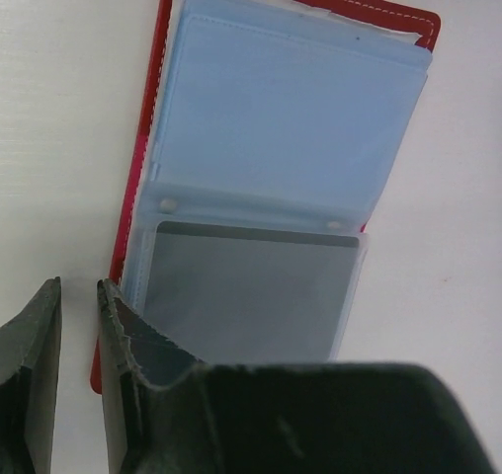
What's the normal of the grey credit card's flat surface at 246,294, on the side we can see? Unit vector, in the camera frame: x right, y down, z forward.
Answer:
[0.53, 0.26, -0.80]
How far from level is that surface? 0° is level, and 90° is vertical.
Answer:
1°
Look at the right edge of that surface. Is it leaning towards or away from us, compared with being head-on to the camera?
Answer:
away
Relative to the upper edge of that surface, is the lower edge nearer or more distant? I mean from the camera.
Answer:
more distant
